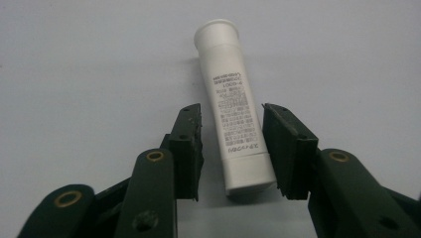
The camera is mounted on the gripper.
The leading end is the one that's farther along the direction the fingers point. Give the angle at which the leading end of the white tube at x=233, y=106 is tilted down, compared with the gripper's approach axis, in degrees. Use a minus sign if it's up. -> -51
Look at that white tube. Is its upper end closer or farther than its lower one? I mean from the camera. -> farther
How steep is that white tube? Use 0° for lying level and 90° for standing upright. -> 9 degrees
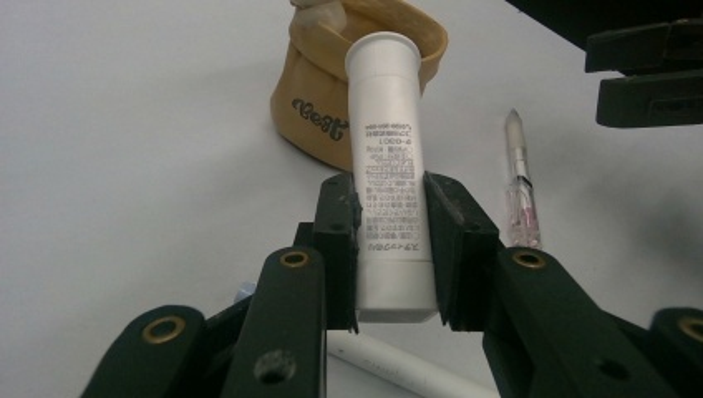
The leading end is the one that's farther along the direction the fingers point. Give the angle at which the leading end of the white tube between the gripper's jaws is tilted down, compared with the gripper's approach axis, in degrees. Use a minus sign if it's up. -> -56
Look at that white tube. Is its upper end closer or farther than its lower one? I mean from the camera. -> farther
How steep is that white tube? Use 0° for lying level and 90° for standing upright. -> 22 degrees
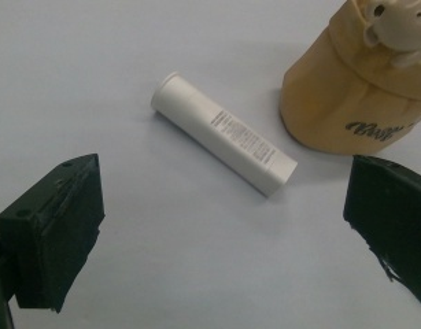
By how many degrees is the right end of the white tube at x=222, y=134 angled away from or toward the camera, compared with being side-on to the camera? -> 6 degrees toward the camera
